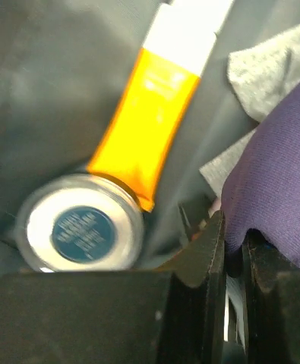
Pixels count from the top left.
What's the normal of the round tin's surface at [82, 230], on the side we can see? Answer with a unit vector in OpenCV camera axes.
[-0.04, 0.26, -0.96]
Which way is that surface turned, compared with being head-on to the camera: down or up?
down
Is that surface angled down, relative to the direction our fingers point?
no
